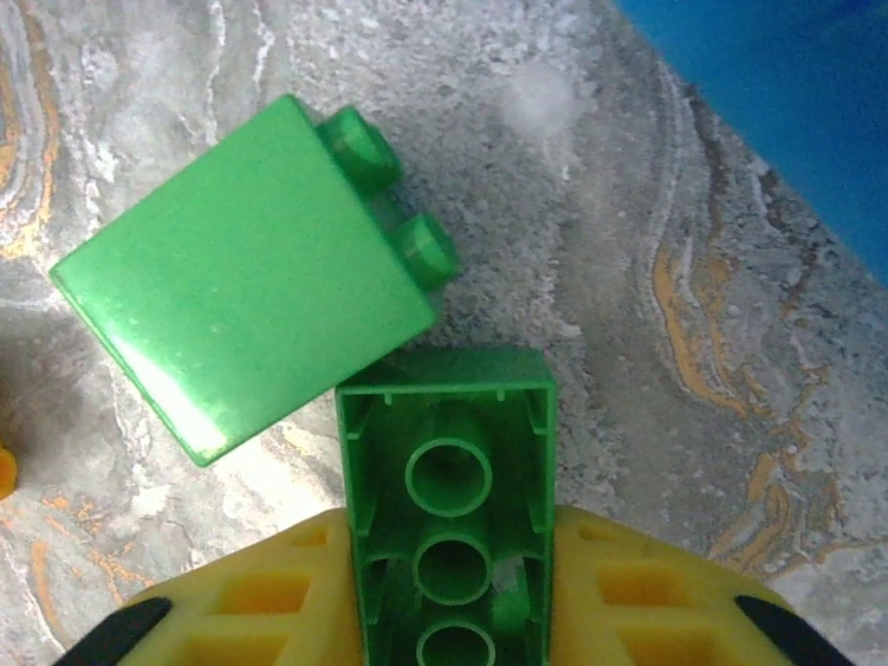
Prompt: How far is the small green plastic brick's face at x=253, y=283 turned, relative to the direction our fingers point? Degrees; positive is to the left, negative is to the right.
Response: 2

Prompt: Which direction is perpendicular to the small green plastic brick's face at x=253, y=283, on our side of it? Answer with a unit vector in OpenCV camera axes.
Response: x=-0.04, y=0.21, z=-0.98

